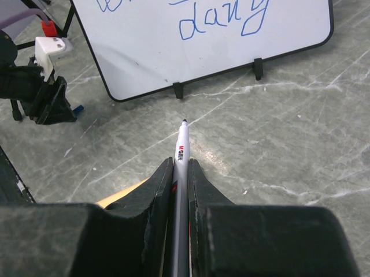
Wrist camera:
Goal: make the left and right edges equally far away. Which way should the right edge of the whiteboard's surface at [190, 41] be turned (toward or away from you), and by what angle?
Turn it 7° away from me.

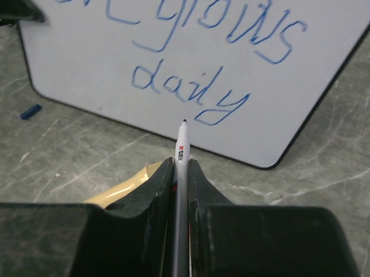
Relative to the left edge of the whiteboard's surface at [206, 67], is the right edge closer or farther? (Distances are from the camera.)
Closer.

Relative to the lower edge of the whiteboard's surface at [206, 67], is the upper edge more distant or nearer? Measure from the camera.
Nearer.

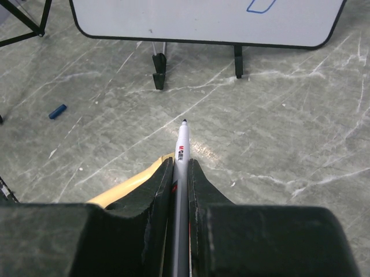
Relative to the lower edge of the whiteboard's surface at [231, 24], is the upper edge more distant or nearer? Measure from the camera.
Nearer.

